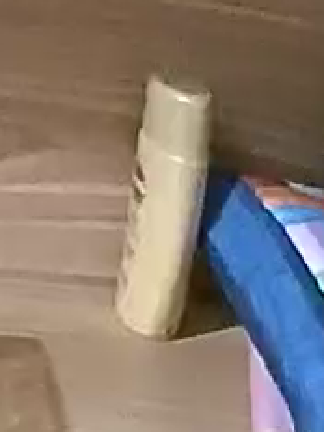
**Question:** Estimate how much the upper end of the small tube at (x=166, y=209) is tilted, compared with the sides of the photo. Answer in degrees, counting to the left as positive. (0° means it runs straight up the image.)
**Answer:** -7

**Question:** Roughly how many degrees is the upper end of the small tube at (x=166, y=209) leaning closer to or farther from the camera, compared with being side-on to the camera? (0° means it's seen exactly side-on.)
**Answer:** closer by 20°

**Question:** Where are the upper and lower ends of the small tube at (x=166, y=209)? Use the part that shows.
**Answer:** (x=180, y=79) and (x=146, y=339)

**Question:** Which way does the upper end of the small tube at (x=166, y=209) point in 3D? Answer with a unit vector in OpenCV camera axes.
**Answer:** x=0.15, y=-0.92, z=-0.35

